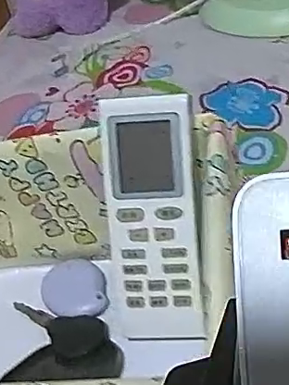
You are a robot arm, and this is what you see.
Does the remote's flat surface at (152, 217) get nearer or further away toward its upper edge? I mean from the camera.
nearer
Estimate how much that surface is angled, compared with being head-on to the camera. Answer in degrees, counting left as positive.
12
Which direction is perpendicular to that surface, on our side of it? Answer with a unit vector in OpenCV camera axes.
(-0.22, 0.16, -0.96)
